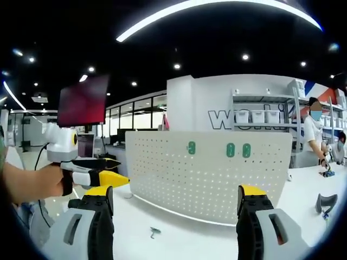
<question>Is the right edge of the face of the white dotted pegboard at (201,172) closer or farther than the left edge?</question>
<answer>Closer.</answer>
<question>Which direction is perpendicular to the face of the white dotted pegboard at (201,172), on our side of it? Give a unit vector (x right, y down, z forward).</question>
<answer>(-0.51, 0.01, -0.86)</answer>
